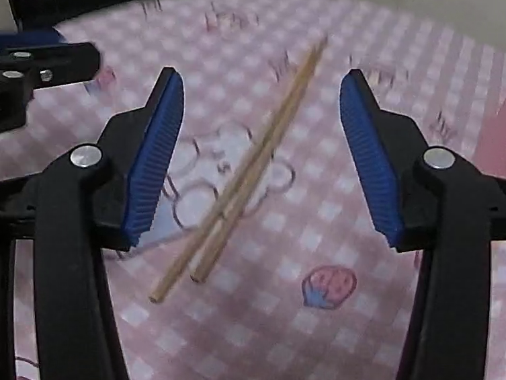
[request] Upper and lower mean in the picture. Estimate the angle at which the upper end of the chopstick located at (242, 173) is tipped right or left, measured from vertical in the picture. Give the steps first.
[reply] Ends: upper (326, 37); lower (152, 302)
Result: Right by 33 deg
